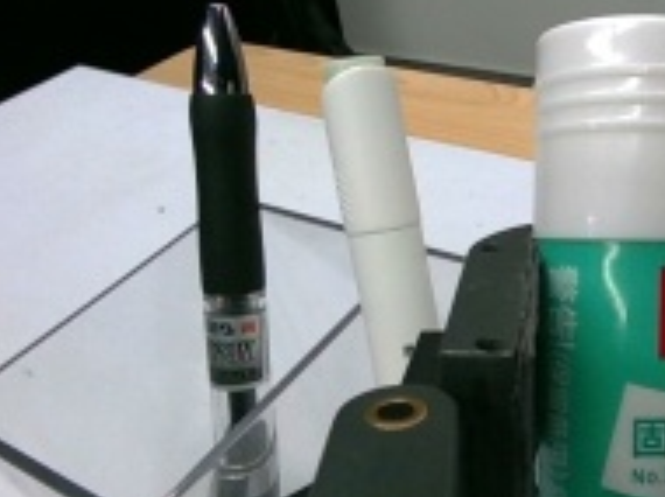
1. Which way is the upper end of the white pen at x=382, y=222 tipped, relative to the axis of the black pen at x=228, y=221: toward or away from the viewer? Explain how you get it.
Ends: upper x=355, y=59; lower x=408, y=380
Axis, lower to upper (right, down, forward): (-0.16, -0.99, -0.05)
Other ends: upper x=216, y=4; lower x=242, y=432
Other axis, lower to upper: (-0.03, -0.97, -0.23)
Result: Away.
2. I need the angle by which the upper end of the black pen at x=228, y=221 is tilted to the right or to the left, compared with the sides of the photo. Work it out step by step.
Ends: upper x=216, y=4; lower x=242, y=432
Result: Left by 3 deg.
